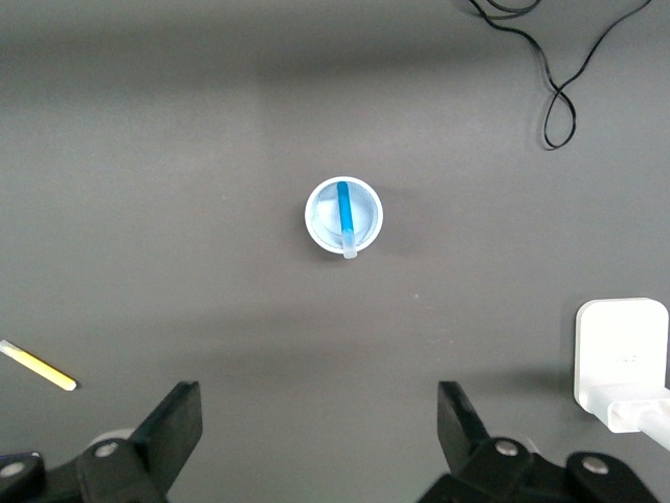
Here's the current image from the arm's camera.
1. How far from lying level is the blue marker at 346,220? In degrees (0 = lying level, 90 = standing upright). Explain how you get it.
Ends: upper 342,181; lower 350,258
Axis, lower to upper (right, down, forward): x=-0.08, y=-0.91, z=0.41
Up: x=-0.06, y=0.16, z=-0.99
Result: 33 degrees
